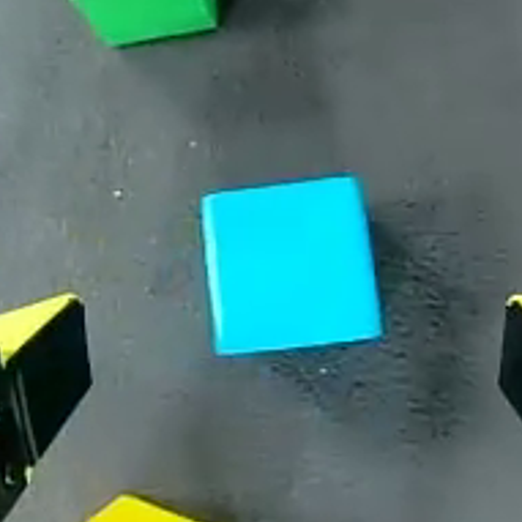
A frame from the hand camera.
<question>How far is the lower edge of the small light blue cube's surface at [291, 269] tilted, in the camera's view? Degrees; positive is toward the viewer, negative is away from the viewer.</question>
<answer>5</answer>
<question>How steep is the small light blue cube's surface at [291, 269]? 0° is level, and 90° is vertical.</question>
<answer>3°</answer>
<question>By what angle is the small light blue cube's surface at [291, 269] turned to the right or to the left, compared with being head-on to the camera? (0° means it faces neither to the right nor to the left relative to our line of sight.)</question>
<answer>4° left</answer>
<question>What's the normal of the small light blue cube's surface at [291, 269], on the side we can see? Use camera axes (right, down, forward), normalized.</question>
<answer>(-0.13, -0.10, -0.99)</answer>
